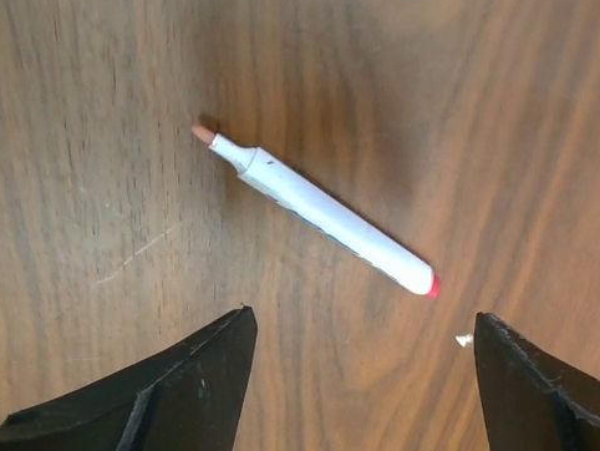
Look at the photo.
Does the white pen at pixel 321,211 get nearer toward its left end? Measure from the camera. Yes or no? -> yes
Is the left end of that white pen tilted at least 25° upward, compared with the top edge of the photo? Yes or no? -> yes
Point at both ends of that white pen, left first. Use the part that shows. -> 194,124 and 439,292
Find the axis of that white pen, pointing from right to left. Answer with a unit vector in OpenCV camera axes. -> x=-0.80, y=-0.53, z=-0.27
